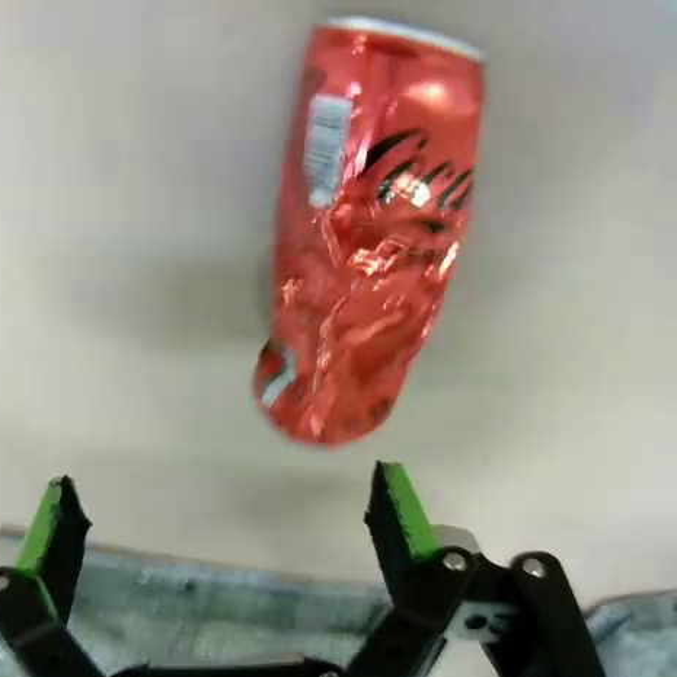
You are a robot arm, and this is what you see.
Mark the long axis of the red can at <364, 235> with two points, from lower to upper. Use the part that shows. <316, 446> and <399, 22>
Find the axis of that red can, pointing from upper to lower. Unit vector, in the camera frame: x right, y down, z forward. (-0.20, 0.89, 0.41)
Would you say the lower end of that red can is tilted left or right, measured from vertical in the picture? left
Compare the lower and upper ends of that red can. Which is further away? lower
